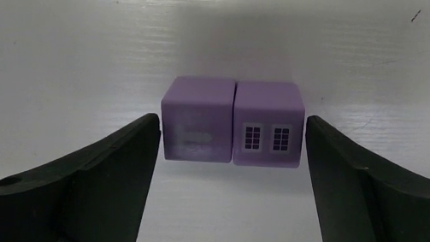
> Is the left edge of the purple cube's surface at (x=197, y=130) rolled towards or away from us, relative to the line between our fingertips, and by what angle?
0 deg
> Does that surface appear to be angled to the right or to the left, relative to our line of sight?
to the left
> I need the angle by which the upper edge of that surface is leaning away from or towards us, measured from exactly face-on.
26 deg towards us
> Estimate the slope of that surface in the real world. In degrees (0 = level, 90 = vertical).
3 deg
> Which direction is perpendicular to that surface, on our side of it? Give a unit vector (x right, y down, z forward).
(-0.09, 0.41, -0.91)
